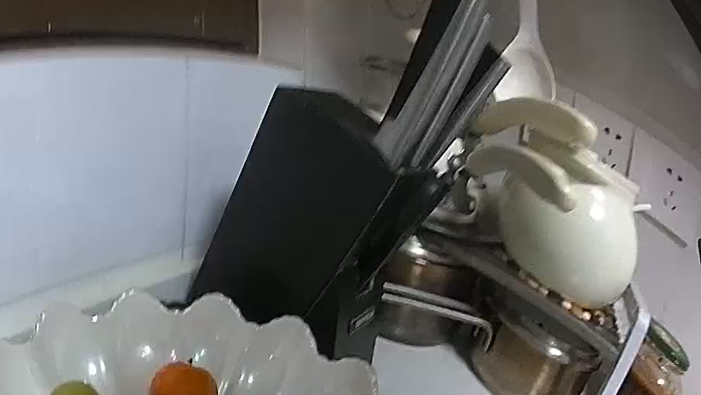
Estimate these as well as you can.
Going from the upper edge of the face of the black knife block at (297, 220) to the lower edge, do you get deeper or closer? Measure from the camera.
Deeper
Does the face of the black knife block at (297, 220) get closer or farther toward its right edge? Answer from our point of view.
Closer
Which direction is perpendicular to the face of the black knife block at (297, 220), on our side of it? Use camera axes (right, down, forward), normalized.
[-0.48, 0.08, -0.87]
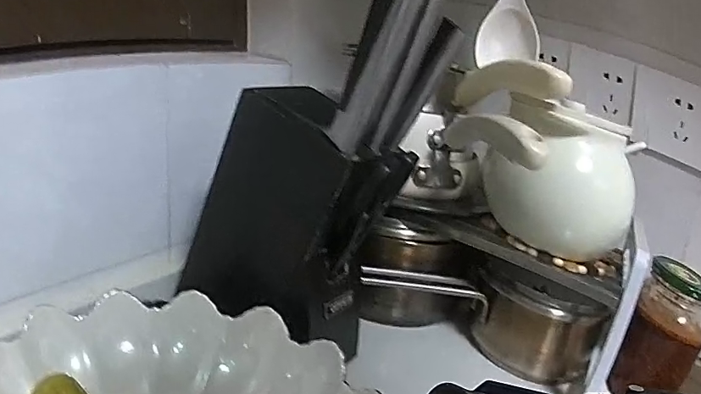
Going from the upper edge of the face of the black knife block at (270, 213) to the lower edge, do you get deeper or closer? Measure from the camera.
Deeper
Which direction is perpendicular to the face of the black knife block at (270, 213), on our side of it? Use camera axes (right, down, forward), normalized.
[-0.52, 0.14, -0.84]
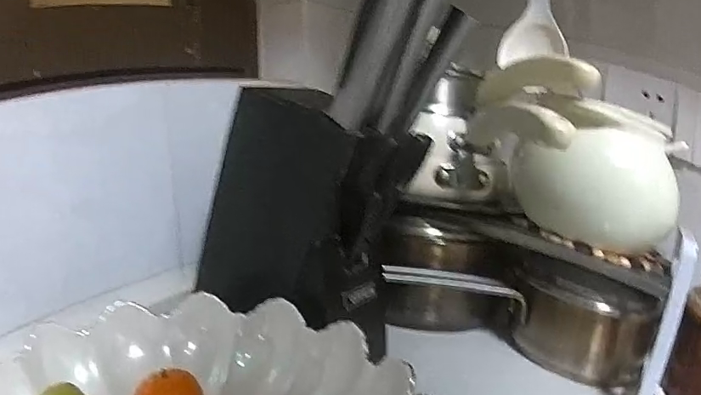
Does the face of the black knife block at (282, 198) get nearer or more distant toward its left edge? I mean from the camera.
More distant
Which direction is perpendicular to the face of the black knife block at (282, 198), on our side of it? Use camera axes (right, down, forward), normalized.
[-0.58, 0.08, -0.81]
